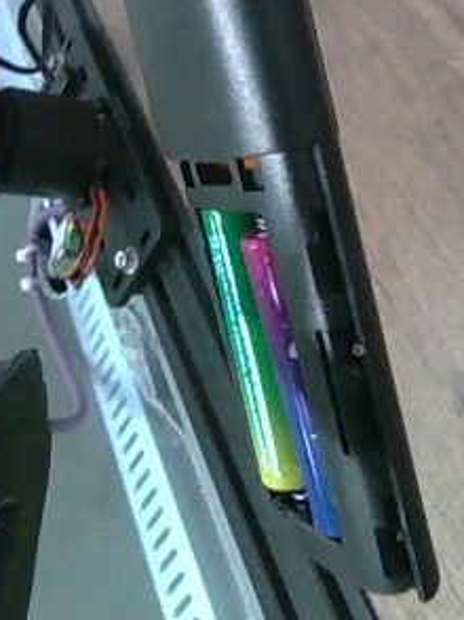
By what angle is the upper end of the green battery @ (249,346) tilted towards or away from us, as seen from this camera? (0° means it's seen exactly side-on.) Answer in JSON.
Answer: {"direction": "towards", "degrees": 15}
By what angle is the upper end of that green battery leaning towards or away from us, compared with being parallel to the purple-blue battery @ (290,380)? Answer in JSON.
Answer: {"direction": "away", "degrees": 1}
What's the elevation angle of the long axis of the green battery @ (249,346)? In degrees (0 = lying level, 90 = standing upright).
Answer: 20°
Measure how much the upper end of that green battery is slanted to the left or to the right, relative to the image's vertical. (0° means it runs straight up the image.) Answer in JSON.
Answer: {"direction": "left", "degrees": 14}
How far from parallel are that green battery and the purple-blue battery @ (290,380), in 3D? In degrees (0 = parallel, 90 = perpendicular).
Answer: 1°
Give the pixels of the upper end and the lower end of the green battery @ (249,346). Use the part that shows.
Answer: (214,208) and (287,493)
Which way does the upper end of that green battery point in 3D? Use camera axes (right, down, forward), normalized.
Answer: [-0.26, -0.94, -0.21]
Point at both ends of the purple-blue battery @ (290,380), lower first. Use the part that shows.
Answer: (331,540) and (252,233)
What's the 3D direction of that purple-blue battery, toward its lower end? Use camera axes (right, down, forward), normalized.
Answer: [0.26, 0.94, 0.23]
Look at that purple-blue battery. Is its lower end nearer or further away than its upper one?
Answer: further away
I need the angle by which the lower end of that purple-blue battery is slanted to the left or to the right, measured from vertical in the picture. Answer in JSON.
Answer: {"direction": "right", "degrees": 14}
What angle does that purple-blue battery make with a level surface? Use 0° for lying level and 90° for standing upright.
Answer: 21°
